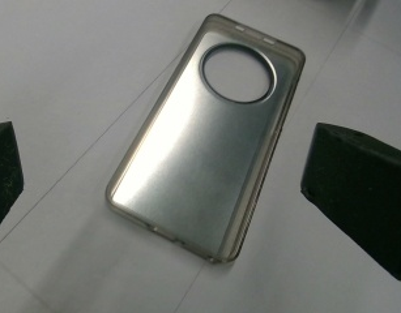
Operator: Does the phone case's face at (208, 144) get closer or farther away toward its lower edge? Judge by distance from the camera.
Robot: Closer.
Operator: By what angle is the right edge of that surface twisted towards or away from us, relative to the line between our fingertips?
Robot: Away by 5 degrees.
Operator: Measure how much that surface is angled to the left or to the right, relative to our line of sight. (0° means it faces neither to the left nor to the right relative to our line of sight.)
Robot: Right by 18 degrees.
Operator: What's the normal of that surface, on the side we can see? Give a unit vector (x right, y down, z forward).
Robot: [0.26, -0.40, -0.88]
